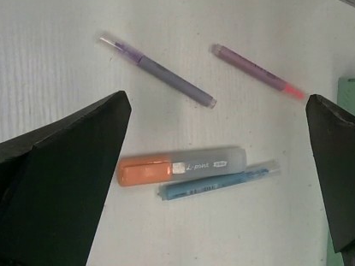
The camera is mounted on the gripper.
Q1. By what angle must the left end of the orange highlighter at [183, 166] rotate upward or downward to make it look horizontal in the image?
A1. turn it up by 7 degrees

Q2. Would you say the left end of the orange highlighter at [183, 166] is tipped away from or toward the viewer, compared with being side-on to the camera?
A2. toward

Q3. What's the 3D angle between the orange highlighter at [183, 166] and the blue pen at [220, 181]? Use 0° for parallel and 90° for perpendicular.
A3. 5 degrees

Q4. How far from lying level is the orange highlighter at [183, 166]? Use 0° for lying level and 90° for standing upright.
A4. 5 degrees

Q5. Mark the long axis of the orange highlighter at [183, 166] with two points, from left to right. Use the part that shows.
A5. [117, 174] and [246, 157]

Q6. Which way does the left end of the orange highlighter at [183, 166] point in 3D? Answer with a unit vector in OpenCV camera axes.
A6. x=-0.97, y=0.07, z=-0.24

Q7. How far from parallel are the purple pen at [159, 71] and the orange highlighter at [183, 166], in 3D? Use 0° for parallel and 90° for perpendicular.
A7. 34 degrees

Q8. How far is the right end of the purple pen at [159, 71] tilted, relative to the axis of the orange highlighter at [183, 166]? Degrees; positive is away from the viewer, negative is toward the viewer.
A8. -8

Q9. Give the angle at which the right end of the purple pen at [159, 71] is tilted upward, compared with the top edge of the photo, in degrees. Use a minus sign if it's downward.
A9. -32

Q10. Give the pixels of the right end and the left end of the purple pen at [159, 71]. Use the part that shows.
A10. [215, 105] and [100, 35]

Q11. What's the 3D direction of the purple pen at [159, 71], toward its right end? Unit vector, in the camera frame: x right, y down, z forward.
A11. x=0.85, y=0.49, z=0.19

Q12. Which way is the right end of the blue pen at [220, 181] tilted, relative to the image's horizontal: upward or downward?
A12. up

